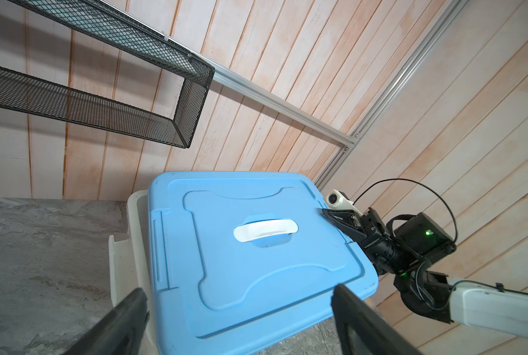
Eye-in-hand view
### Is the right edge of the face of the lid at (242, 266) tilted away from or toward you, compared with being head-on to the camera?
away

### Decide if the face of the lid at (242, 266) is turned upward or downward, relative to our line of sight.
up

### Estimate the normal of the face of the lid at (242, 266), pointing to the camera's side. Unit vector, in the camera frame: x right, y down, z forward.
[0.39, -0.72, -0.58]

